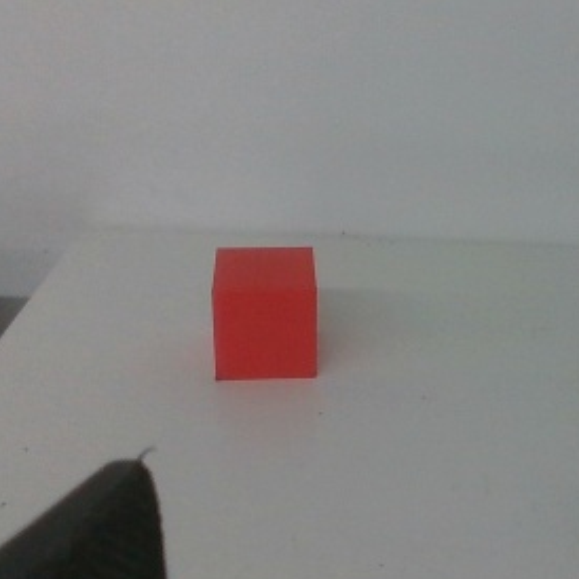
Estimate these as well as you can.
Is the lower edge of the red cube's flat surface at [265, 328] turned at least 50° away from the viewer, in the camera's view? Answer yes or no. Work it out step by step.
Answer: Normal (right, down, forward): [-0.02, 0.47, -0.88]
Result: no
